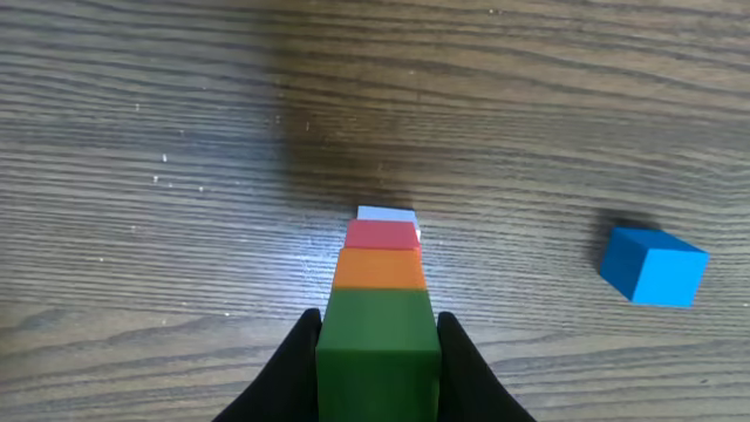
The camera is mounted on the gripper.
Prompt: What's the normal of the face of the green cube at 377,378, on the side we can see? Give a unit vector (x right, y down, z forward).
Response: (-0.02, 0.16, -0.99)

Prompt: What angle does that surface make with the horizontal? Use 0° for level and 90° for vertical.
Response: 7 degrees.

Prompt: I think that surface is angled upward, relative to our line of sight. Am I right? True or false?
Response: False.

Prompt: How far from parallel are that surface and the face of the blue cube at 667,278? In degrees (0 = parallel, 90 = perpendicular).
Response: 6 degrees.

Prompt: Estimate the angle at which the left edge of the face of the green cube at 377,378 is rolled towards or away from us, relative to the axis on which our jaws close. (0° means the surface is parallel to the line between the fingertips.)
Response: 1 degree away.

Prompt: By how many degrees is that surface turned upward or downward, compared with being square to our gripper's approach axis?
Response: 18 degrees up.

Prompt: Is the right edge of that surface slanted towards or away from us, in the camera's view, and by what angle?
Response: 1 degree towards.

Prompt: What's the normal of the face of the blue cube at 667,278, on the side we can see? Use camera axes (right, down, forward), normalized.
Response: (-0.01, 0.27, -0.96)

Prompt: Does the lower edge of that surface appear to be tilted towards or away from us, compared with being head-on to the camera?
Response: Away.

